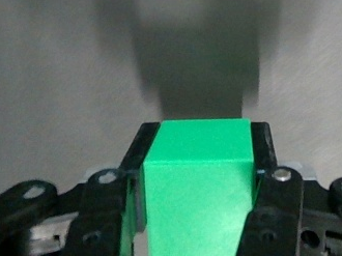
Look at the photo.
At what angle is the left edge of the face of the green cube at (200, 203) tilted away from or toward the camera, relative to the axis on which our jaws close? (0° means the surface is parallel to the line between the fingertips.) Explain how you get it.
Normal (right, down, forward): (-0.09, 0.35, -0.93)
Line between the fingertips: (0.99, 0.00, -0.15)
Result: 3° toward
